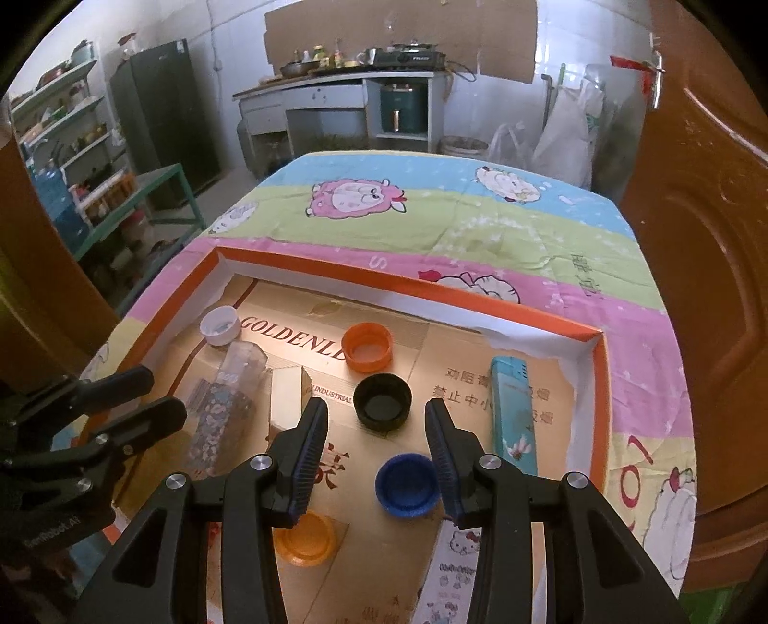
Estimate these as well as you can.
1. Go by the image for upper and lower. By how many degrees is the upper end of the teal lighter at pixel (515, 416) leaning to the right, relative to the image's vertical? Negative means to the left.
-7
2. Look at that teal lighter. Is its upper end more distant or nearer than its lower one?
more distant
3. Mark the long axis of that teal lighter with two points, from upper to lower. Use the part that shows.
(505, 354) and (520, 477)
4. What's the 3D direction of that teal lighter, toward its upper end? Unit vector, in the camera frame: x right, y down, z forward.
x=0.10, y=-0.72, z=0.69
